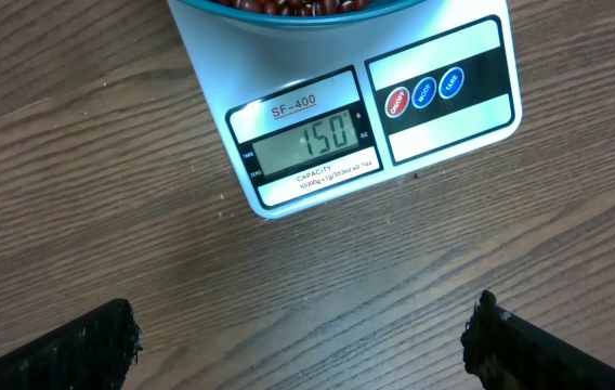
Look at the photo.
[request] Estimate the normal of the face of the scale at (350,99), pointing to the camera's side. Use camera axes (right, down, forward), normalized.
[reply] [0.05, 0.29, -0.96]
